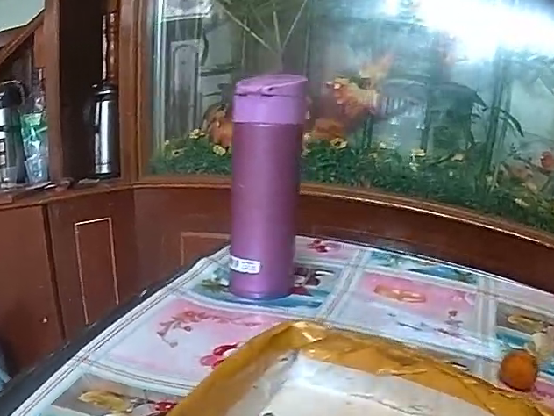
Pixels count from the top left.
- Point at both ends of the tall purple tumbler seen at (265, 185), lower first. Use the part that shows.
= (259, 299) and (272, 73)
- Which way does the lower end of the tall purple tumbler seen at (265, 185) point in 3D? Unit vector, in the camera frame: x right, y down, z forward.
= (-0.05, 0.98, 0.17)
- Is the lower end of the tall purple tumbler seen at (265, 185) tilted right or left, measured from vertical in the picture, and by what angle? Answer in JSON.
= {"direction": "left", "degrees": 3}
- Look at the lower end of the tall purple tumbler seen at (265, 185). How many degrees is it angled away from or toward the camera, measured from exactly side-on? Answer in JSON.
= {"direction": "away", "degrees": 8}
